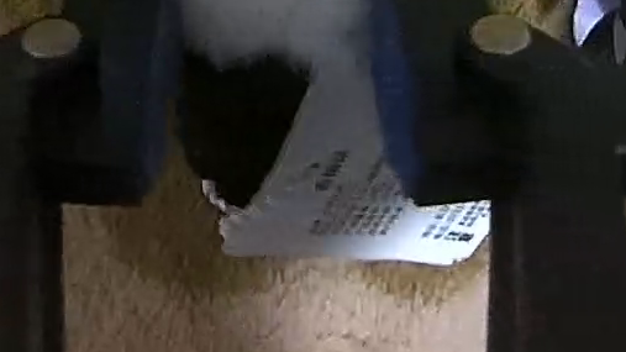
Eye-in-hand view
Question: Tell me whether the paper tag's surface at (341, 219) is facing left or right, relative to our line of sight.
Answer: right

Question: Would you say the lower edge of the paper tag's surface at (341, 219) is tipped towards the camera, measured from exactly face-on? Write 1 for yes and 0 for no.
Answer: 0

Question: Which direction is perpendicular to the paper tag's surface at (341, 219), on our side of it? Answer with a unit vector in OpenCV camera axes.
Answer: (0.13, 0.79, -0.60)

